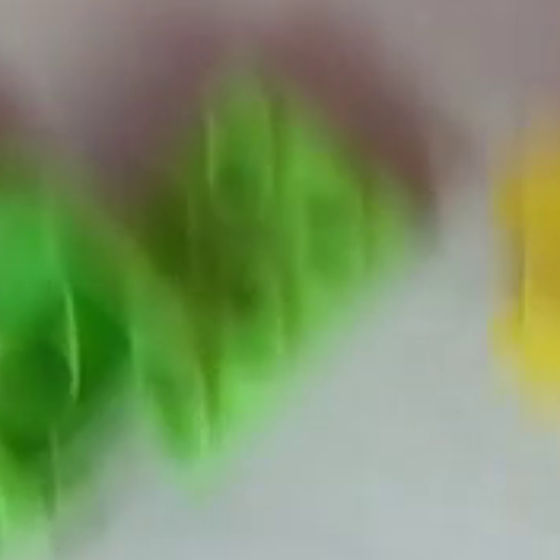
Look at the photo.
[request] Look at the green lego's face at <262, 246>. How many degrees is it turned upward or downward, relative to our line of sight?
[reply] up by 1 degree
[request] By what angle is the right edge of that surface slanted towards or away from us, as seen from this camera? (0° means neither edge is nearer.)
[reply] towards by 14 degrees
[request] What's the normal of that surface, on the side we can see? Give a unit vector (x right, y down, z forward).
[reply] (-0.24, 0.00, -0.97)
